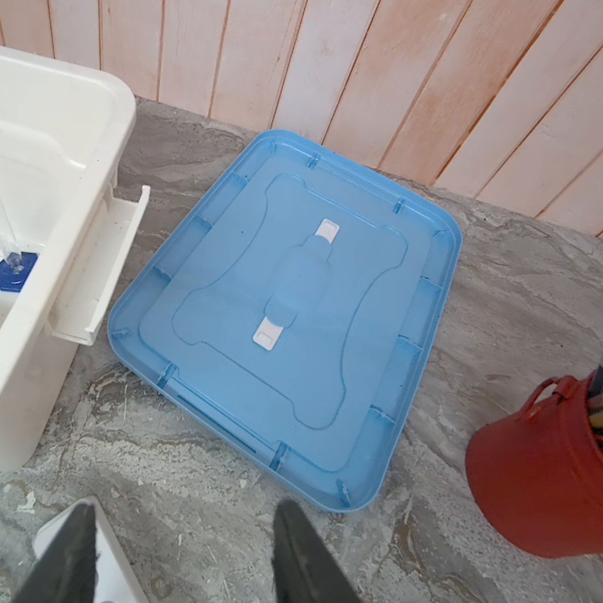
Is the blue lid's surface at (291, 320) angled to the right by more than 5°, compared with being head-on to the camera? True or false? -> true
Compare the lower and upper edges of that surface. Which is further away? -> the upper edge
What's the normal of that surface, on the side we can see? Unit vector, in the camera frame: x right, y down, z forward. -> (0.31, -0.51, -0.81)
